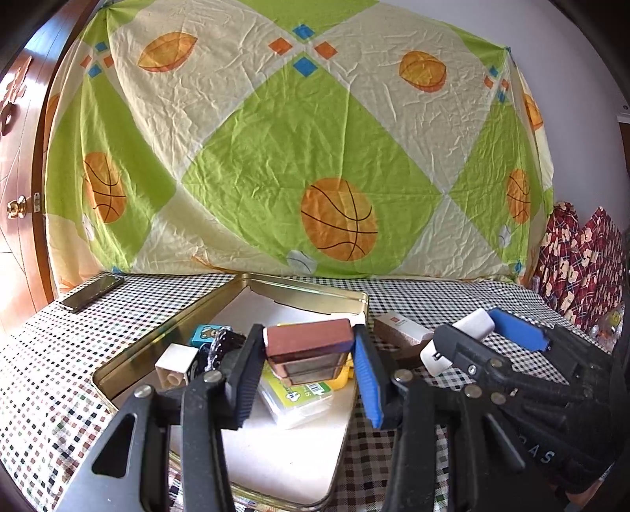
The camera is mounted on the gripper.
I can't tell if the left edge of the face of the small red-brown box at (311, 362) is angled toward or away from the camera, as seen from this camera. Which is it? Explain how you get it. Normal (right, down, forward): (0.18, 0.60, -0.78)
Result: Toward.
